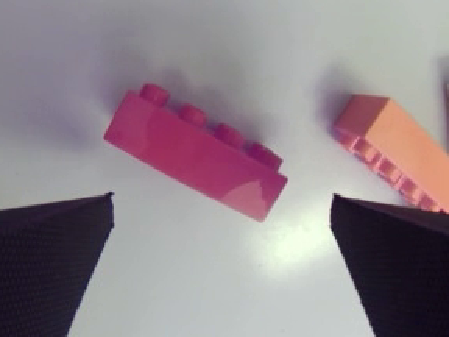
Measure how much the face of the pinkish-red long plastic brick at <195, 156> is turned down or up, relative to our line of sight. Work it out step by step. Normal (right, down, forward): (0.09, 0.22, -0.97)
Result: 11° down.
